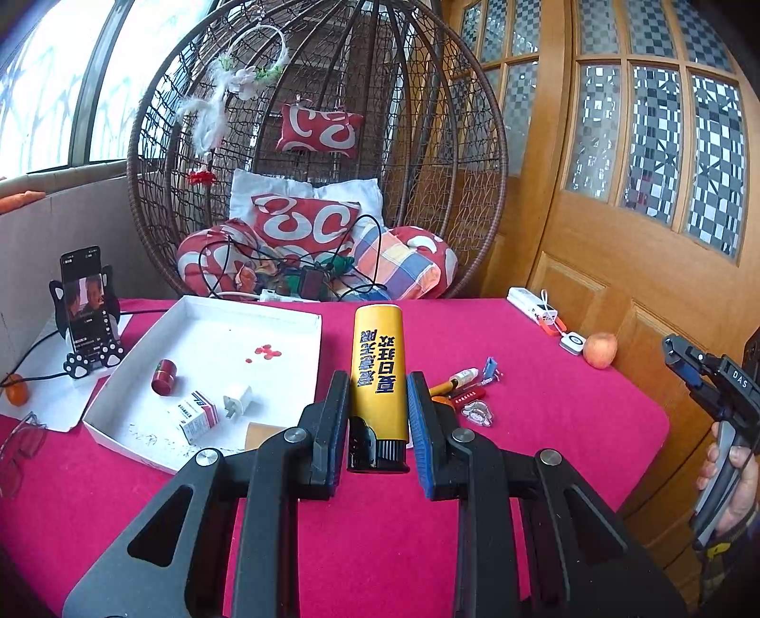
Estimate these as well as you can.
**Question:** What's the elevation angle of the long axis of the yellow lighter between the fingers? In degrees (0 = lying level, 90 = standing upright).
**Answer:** 27°

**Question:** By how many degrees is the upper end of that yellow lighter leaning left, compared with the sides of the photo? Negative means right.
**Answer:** 0

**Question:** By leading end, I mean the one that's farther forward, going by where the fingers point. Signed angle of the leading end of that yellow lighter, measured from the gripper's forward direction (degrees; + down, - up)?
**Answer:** -41

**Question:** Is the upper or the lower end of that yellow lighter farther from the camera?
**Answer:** upper

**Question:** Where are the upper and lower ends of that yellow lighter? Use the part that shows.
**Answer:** (378,303) and (378,473)

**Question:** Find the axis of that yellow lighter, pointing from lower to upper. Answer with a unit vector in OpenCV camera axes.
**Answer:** [-0.01, -0.82, 0.57]

